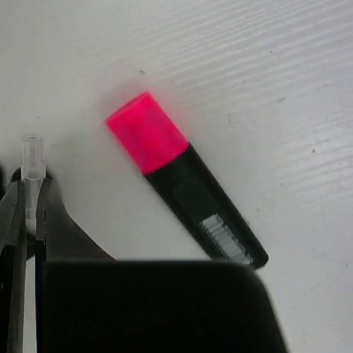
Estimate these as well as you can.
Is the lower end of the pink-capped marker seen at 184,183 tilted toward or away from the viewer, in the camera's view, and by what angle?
away by 25 deg
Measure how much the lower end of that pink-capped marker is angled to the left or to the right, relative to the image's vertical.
right by 36 deg
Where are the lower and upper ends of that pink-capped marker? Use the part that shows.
249,273 and 126,103
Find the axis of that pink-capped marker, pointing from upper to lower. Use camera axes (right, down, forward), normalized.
x=0.52, y=0.77, z=0.37
